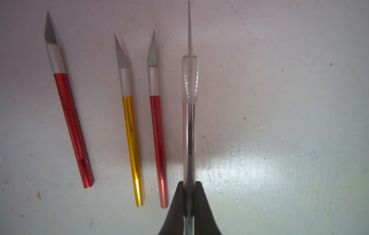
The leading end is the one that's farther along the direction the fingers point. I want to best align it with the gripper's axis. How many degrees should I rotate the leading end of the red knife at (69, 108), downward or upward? Turn it 73° downward.
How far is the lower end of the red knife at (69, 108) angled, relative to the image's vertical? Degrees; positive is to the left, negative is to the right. -15
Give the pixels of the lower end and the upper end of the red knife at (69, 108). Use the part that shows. (90, 187) and (43, 11)
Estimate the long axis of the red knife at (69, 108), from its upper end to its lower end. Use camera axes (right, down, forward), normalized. (0.14, 0.97, 0.18)
